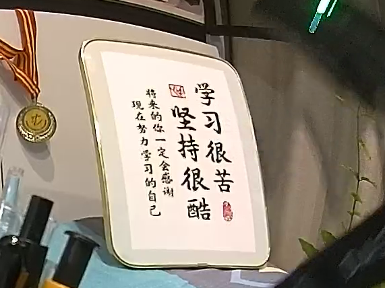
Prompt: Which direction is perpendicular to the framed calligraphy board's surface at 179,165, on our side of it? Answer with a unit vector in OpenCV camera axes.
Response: x=0.49, y=-0.31, z=-0.81

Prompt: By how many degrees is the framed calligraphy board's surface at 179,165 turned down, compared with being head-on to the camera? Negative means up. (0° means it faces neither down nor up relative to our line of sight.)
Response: -17

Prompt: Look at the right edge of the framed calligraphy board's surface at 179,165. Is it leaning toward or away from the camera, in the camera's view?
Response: Away from the camera.

